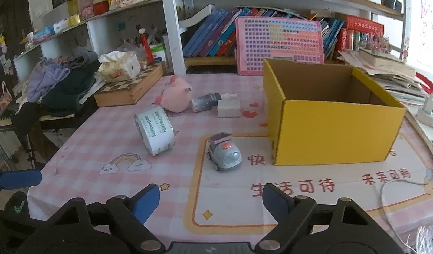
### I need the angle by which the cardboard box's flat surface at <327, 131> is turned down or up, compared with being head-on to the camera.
down by 38 deg

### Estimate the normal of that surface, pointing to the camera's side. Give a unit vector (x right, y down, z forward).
[-0.09, 0.57, -0.82]

